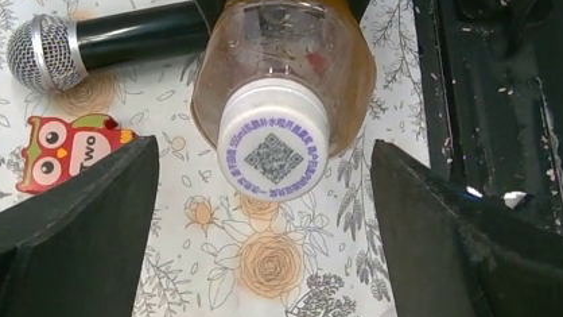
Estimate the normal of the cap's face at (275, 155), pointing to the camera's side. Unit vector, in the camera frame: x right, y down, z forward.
x=-0.04, y=0.54, z=-0.84

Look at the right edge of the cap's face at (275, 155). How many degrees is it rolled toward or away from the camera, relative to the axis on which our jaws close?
Toward the camera by 3°

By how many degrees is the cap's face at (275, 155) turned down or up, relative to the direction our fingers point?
Up by 25°

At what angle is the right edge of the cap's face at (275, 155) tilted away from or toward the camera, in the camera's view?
Toward the camera by 4°

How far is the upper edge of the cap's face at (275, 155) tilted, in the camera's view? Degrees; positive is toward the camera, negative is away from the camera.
32

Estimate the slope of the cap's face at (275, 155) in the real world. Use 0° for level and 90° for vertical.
43°

